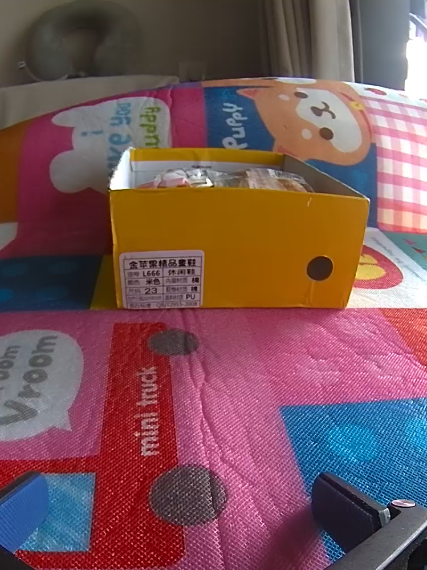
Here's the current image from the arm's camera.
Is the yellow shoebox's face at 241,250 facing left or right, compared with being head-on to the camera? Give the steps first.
Normal (right, down, forward): [0.13, 0.43, -0.90]
Result: Right.
